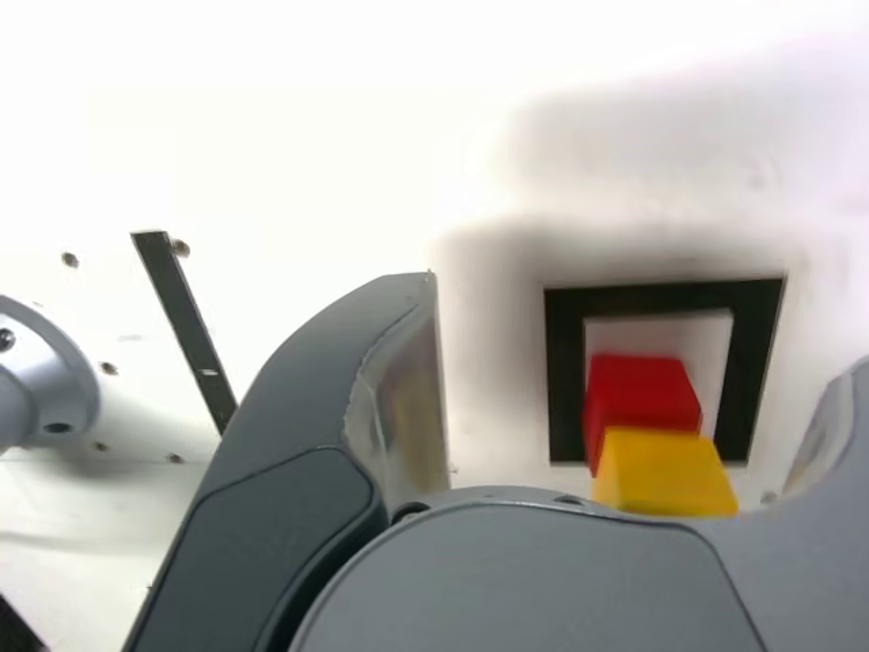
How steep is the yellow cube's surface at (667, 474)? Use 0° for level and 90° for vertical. 87°
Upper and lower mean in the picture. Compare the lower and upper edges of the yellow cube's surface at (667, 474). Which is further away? upper
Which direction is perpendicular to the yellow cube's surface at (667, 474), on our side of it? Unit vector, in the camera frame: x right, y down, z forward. [-0.03, -0.84, -0.55]
